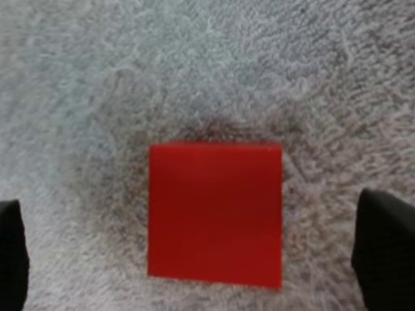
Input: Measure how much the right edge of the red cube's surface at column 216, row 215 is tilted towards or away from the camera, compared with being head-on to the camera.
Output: 7° towards the camera
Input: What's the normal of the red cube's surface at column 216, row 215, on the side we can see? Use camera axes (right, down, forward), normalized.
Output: x=-0.14, y=0.03, z=-0.99
